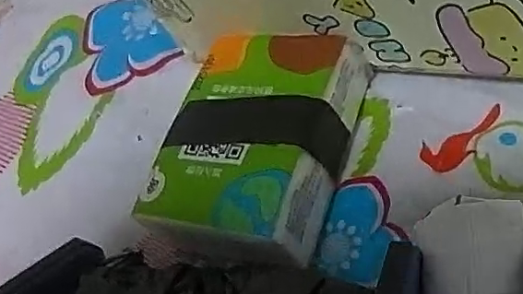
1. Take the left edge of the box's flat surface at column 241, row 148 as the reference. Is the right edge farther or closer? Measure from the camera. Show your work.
Normal (right, down, forward): x=-0.38, y=-0.56, z=-0.74
Result: closer
